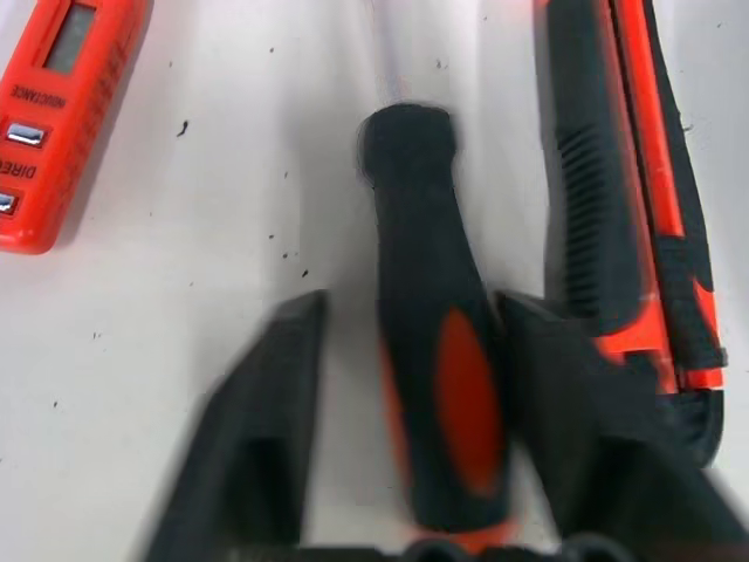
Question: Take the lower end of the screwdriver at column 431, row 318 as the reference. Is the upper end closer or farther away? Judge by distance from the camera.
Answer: Farther away

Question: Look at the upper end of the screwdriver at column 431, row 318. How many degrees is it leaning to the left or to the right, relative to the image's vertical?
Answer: 9° left

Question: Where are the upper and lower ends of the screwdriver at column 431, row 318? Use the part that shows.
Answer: column 398, row 104 and column 466, row 550

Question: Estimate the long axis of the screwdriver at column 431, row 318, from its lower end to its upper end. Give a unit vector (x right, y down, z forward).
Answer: (-0.12, -0.97, 0.23)

